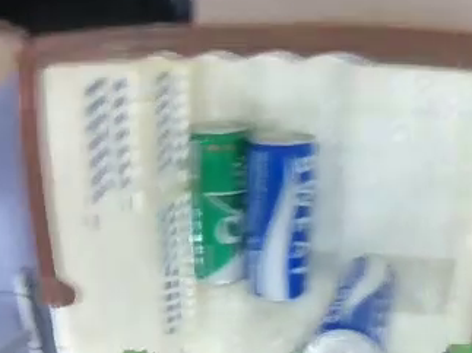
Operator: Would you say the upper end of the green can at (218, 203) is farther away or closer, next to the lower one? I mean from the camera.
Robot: Closer.
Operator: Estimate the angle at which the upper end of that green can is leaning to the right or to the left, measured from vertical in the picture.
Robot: 0 degrees.
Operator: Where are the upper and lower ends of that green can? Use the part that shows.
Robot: (218, 123) and (218, 283)
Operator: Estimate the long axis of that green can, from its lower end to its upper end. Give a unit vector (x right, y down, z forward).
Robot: x=0.01, y=-0.95, z=-0.30
